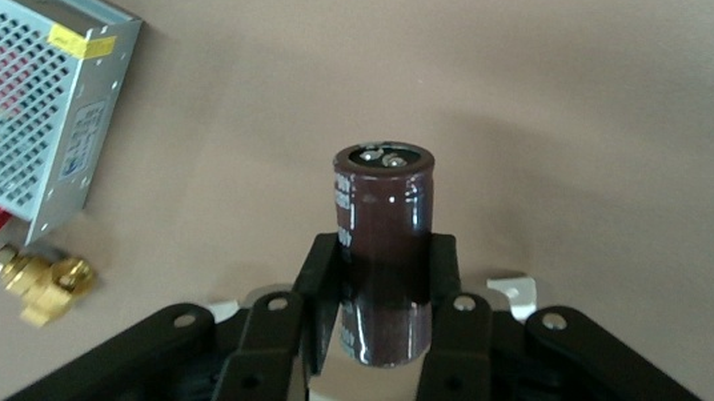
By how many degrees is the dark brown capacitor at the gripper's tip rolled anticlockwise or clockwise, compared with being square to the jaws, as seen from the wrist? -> 1 deg anticlockwise
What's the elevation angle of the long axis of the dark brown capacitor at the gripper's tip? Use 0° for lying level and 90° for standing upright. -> 6 deg
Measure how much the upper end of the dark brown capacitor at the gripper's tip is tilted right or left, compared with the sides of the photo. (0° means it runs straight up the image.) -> 2 deg left
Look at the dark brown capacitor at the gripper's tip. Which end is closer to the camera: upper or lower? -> the upper end
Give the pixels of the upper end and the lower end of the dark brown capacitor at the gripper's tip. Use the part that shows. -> column 381, row 142 and column 390, row 367
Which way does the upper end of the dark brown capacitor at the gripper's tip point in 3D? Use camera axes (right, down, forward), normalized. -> x=-0.06, y=-0.94, z=-0.33
